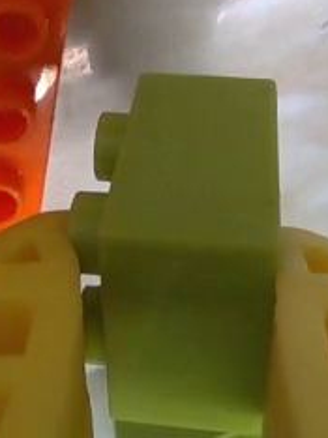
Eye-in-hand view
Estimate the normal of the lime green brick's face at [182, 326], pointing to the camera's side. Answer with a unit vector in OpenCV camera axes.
(-0.08, 0.66, -0.74)
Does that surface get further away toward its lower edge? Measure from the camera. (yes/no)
Yes
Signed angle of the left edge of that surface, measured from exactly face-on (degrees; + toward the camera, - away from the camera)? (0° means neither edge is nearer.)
-5
